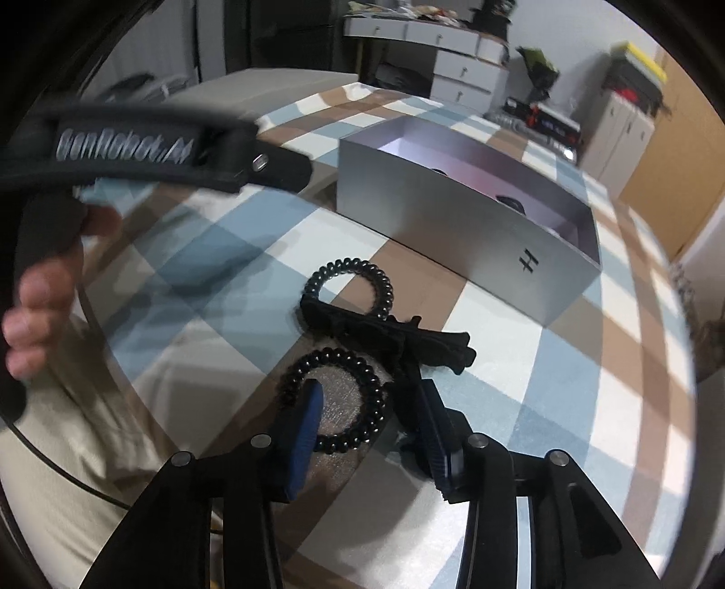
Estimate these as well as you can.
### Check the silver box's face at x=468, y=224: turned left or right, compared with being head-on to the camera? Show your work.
Normal (right, down, forward): x=-0.55, y=0.64, z=-0.54
Result: Left.

